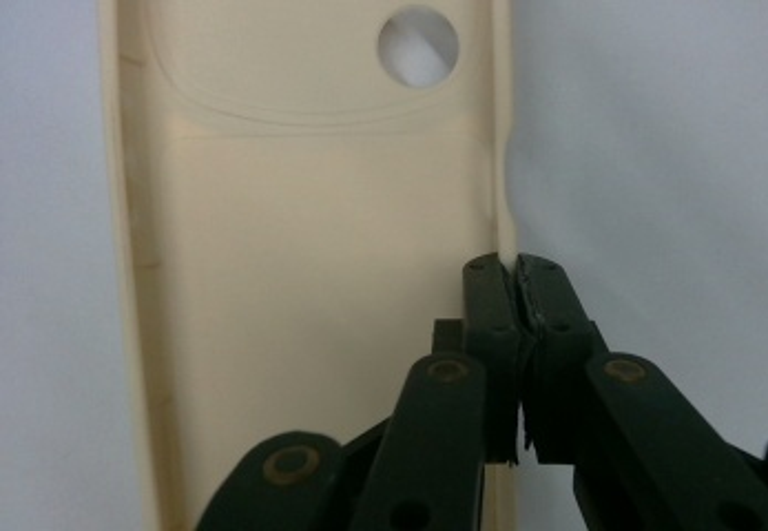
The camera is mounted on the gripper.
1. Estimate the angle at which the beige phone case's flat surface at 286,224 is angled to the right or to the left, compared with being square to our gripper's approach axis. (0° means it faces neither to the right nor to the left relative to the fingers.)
4 deg right
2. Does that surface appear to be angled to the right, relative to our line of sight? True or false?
false
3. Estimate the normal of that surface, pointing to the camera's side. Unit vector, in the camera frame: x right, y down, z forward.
(-0.10, 0.09, -0.99)
